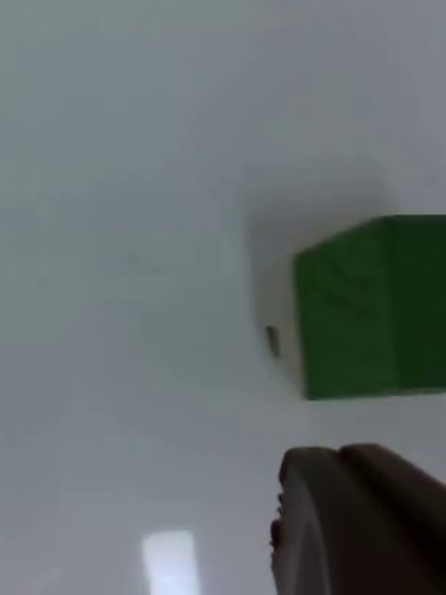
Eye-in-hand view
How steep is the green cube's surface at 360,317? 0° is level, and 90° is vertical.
88 degrees
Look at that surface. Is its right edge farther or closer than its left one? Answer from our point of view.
Closer
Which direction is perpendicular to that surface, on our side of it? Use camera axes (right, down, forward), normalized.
(-0.93, 0.04, -0.37)
